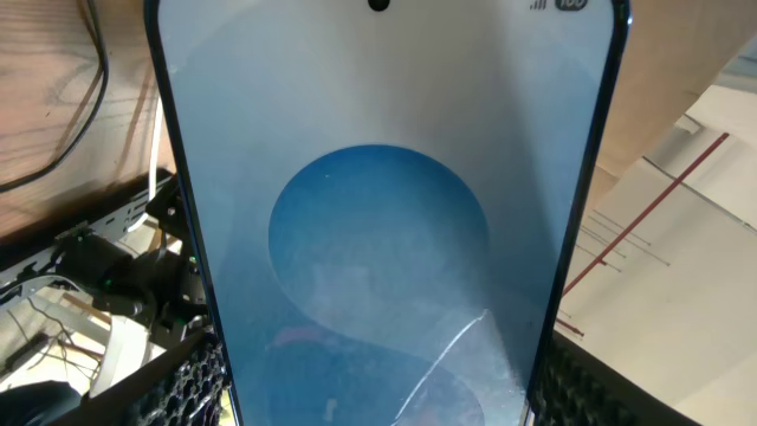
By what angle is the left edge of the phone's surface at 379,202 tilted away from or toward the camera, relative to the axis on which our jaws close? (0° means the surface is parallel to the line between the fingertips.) 2° away
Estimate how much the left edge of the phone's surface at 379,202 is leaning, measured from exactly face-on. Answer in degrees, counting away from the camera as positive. 3
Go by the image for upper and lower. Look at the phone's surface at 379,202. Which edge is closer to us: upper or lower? upper
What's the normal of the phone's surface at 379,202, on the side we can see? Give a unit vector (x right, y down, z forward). [-0.05, 0.37, -0.93]
